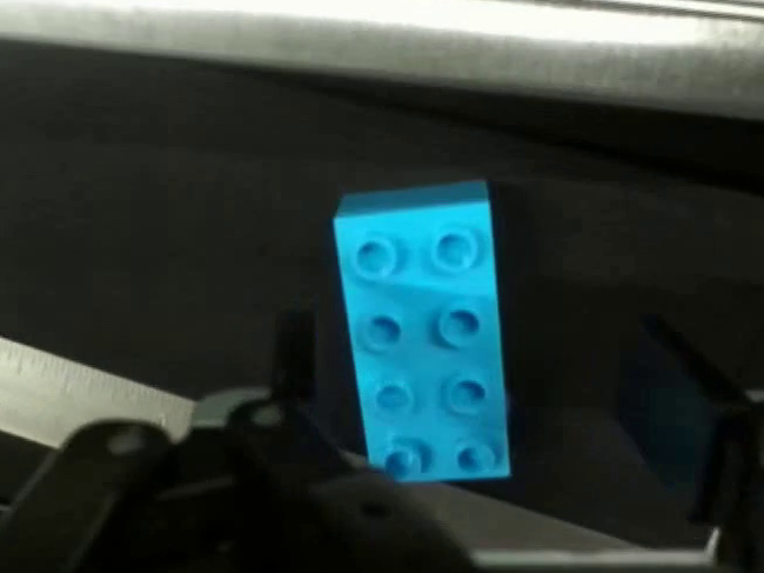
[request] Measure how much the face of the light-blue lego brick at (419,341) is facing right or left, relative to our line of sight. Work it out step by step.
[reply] Normal (right, down, forward): x=-0.05, y=0.30, z=-0.95
Result: 0°.
